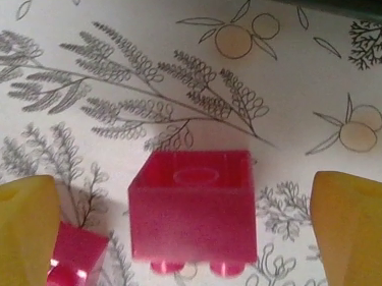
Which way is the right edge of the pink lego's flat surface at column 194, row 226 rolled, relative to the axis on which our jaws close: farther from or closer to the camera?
closer

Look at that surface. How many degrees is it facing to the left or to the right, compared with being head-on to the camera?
left by 7°

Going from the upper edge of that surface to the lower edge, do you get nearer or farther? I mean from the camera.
farther

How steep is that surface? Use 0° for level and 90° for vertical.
1°

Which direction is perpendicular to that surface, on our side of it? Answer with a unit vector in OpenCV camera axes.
(-0.12, 0.28, -0.95)

